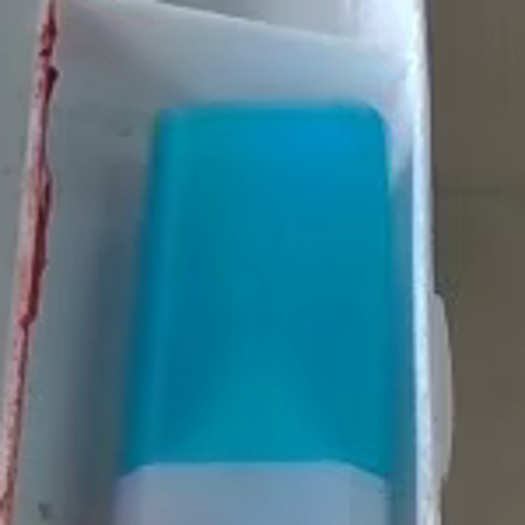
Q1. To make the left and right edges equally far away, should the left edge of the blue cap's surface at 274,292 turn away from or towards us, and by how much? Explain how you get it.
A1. Normal (right, down, forward): (0.04, -0.58, -0.81)
Result: Turn it away from us by 3°

